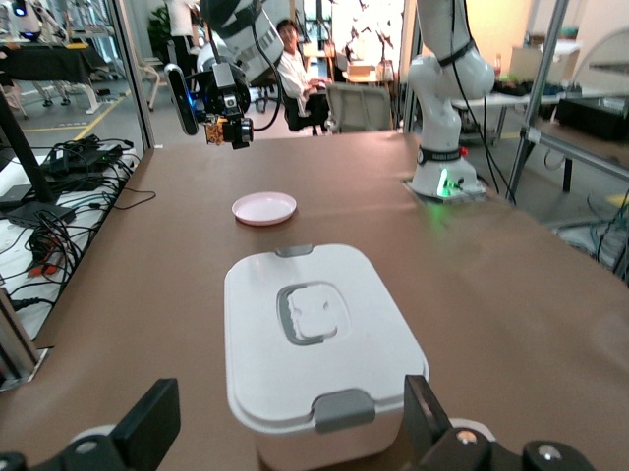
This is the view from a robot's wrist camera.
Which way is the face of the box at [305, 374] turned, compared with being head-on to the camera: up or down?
up
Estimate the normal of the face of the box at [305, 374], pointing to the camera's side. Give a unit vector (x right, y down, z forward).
x=-0.01, y=-0.86, z=-0.51
